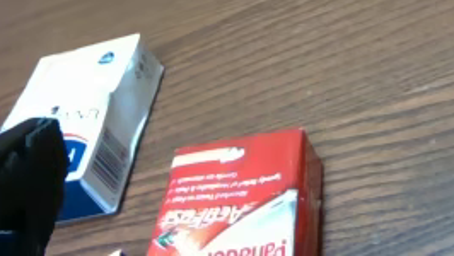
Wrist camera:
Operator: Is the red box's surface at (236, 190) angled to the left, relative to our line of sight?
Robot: Yes
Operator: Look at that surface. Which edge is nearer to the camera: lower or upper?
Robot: Lower
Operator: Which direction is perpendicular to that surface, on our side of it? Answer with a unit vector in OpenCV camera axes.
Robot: [-0.43, -0.59, -0.68]
